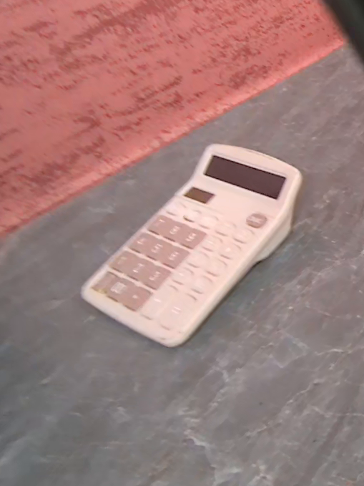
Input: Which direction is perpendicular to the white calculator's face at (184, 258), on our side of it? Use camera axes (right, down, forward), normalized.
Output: (-0.56, -0.57, -0.60)
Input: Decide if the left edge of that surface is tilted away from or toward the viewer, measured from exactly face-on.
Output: away from the viewer
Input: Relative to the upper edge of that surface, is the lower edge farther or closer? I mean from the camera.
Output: closer
